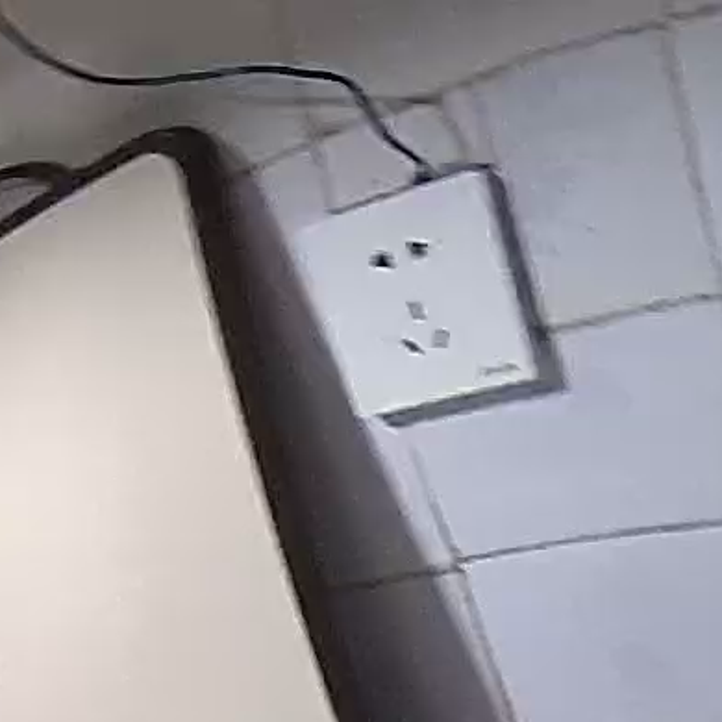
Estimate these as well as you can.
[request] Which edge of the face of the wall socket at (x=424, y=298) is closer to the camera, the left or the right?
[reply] the right edge
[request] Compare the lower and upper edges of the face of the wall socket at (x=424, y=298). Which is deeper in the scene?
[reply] the lower edge
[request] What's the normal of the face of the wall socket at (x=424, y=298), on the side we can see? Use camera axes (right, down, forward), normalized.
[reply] x=-0.56, y=0.33, z=-0.76
